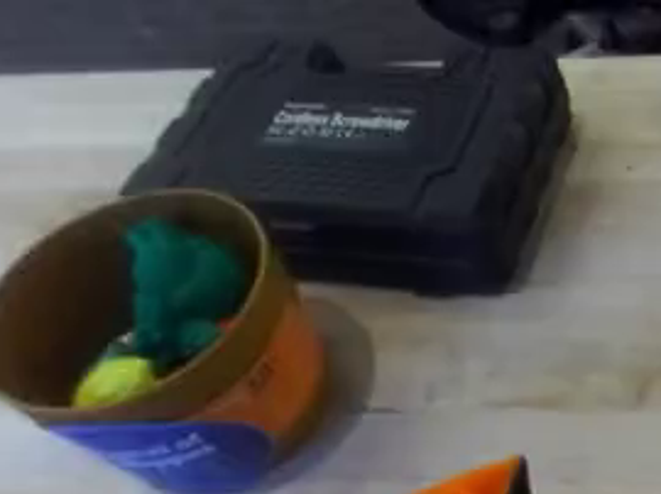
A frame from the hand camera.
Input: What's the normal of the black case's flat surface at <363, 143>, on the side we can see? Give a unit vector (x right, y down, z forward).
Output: x=-0.36, y=-0.68, z=-0.64
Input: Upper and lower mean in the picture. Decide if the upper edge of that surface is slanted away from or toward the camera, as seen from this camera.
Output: Away from the camera.
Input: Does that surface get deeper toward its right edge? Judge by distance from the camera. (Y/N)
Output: N
